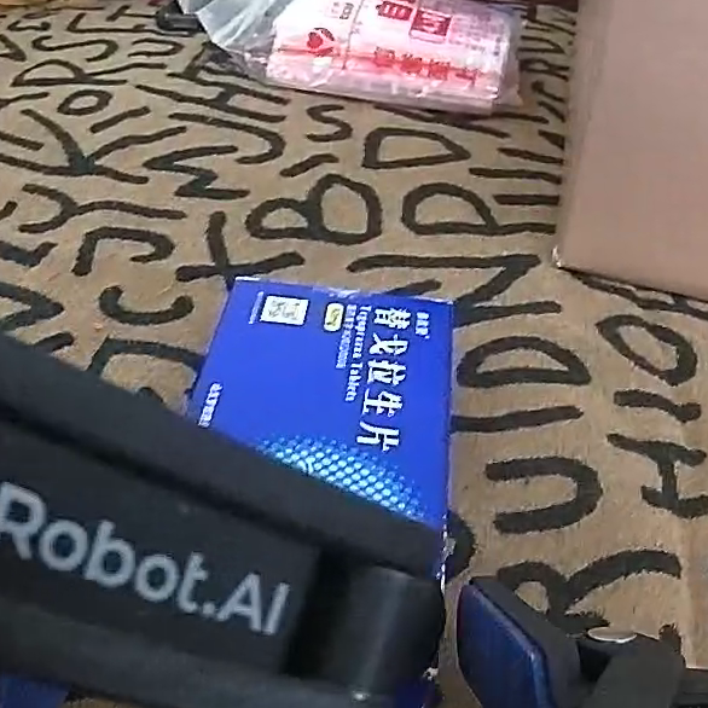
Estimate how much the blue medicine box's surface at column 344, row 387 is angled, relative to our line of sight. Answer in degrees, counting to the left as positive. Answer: -2
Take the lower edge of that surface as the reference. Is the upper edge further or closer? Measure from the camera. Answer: Further
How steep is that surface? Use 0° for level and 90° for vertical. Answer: 4°
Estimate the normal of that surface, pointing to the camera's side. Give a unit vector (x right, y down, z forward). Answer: [0.03, -0.74, -0.67]
